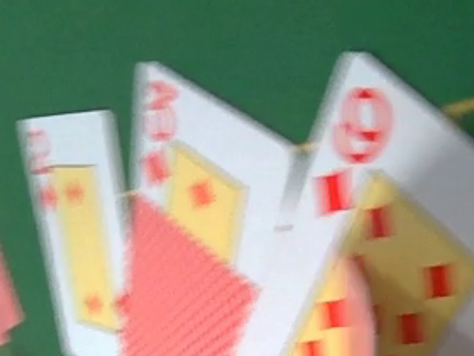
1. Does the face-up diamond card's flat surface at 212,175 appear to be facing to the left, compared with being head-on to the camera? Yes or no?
yes
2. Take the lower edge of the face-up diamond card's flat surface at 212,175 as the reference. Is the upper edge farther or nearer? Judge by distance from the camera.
nearer
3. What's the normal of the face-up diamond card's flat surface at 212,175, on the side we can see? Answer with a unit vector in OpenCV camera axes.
[-0.80, 0.10, -0.60]
